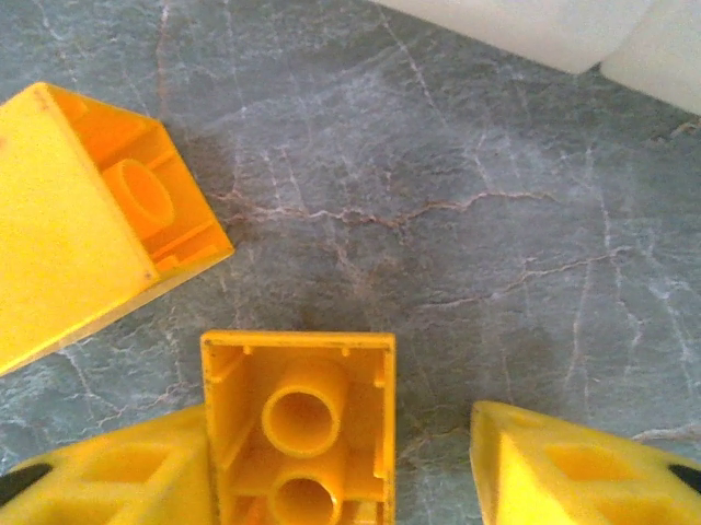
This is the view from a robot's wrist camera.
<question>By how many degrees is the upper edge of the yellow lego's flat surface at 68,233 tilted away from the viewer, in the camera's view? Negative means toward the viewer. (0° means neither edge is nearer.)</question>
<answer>-7</answer>
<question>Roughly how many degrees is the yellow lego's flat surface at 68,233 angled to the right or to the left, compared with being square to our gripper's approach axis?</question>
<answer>3° to the left</answer>
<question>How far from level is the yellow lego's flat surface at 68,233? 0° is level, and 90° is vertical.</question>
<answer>1°</answer>
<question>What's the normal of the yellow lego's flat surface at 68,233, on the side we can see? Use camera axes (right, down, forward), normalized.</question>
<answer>x=-0.07, y=0.15, z=-0.99</answer>
